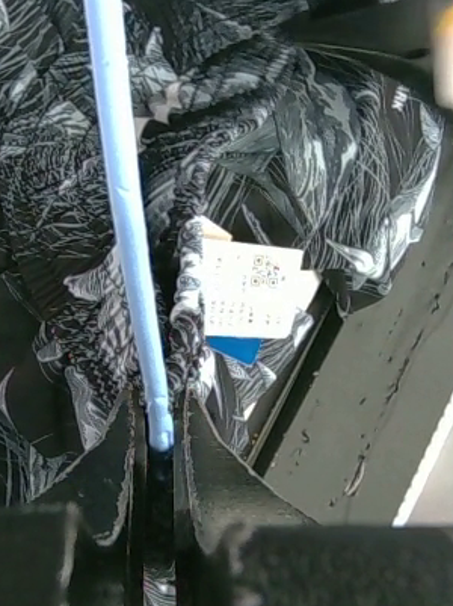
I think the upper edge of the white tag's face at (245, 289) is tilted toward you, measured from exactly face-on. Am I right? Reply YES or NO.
YES

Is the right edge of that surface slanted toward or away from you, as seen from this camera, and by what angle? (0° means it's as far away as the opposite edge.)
Away from me by 35 deg

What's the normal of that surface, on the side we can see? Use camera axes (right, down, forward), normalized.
(0.53, 0.20, -0.82)

